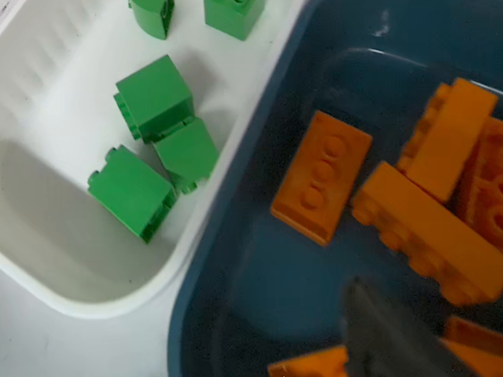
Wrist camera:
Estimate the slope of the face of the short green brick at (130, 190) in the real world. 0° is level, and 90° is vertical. 1 deg
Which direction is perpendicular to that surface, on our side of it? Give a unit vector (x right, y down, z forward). x=0.02, y=-0.24, z=-0.97
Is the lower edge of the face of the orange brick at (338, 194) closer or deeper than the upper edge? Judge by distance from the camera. closer
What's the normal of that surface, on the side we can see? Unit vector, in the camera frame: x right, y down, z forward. x=0.02, y=-0.24, z=-0.97
